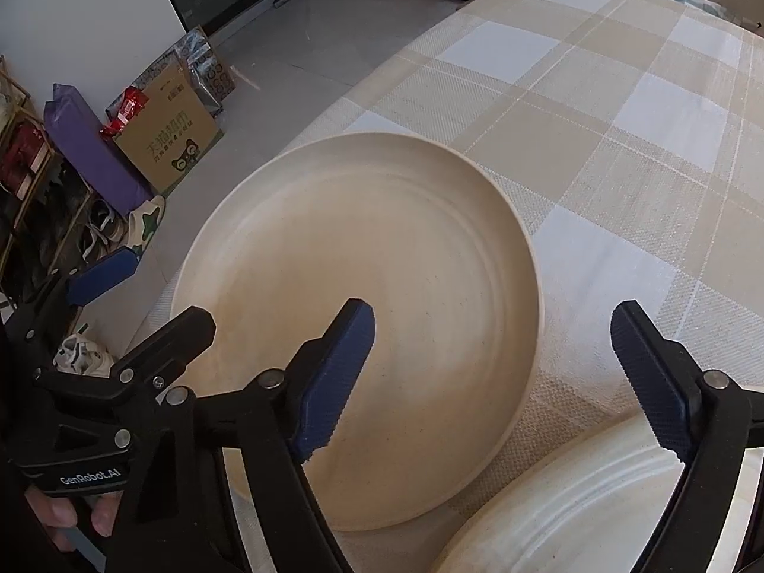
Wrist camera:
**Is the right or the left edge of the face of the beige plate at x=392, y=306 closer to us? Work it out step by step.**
Normal (right, down, forward): (-0.31, -0.37, -0.87)
Result: Right.

